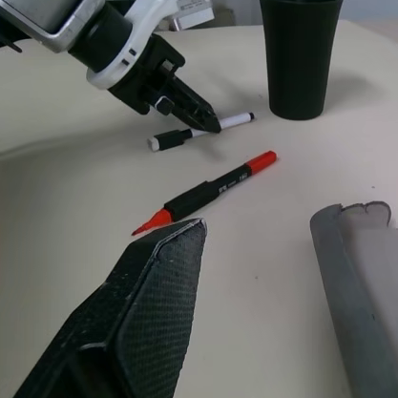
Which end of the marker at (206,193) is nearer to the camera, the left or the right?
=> the left end
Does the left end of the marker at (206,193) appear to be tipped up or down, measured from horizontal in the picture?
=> down
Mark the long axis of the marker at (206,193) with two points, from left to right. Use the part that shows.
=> (132,234) and (275,154)
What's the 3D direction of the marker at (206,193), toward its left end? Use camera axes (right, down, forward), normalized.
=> x=-0.76, y=0.45, z=-0.46
